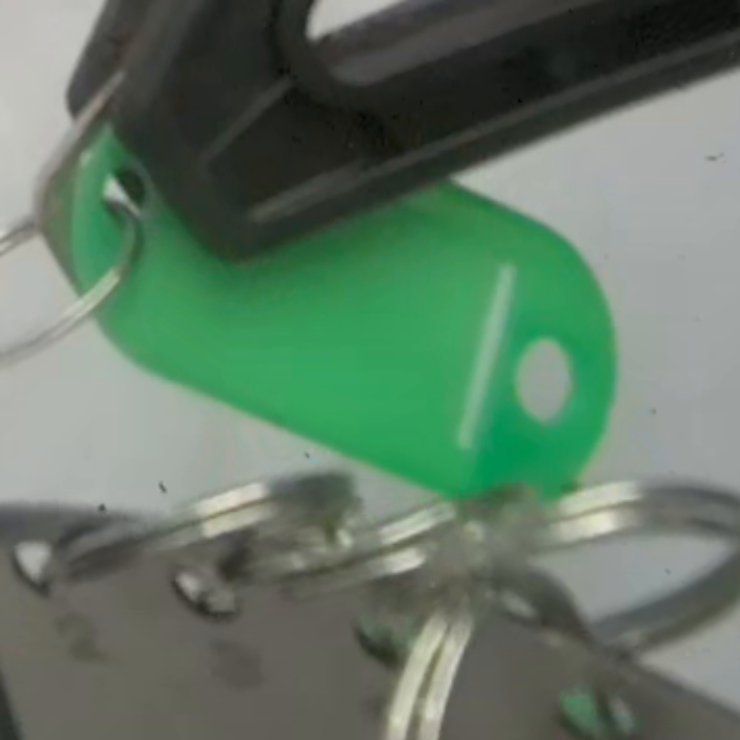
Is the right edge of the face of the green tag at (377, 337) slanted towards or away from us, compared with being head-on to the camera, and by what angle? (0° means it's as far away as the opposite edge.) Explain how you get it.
Normal (right, down, forward): [0.46, 0.20, -0.86]
Result: 28° away
